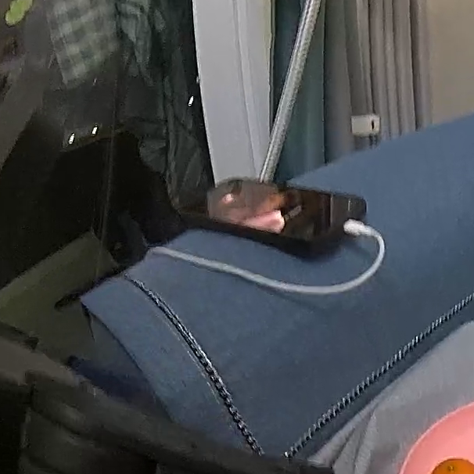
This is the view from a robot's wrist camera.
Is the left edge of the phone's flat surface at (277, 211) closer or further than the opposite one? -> further
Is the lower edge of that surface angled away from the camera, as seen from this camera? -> no
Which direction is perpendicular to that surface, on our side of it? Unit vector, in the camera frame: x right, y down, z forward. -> x=-0.21, y=-0.87, z=-0.45
